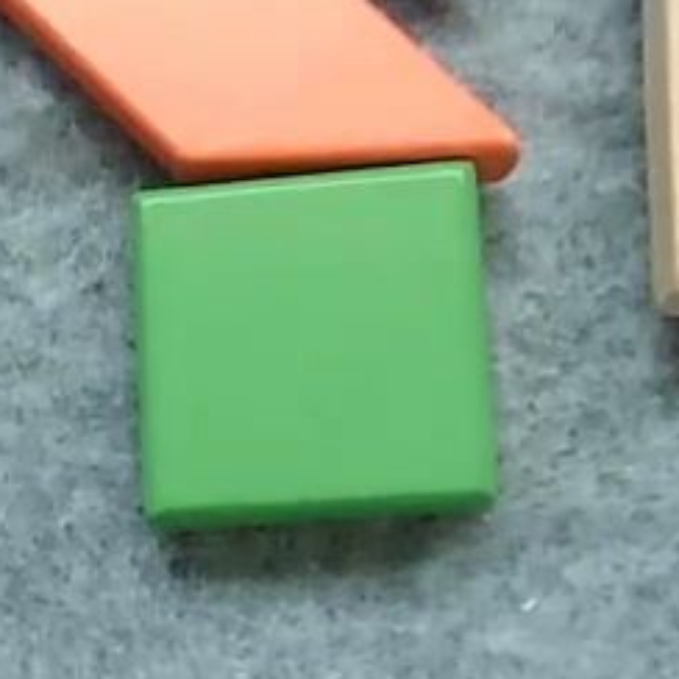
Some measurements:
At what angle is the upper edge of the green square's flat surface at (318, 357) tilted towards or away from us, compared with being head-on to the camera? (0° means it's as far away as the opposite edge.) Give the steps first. Normal (right, down, forward): [-0.02, -0.28, -0.96]
Result: 16° away from us
